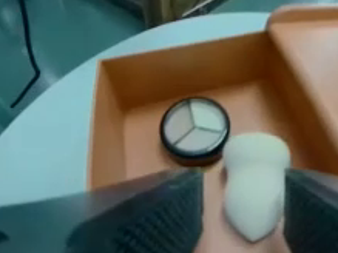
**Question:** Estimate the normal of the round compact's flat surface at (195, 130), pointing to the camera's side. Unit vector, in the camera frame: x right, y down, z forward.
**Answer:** [-0.21, -0.53, -0.82]

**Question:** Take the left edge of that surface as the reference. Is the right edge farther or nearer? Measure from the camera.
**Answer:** Nearer

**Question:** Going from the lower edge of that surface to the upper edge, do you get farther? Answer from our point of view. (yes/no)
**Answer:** Yes

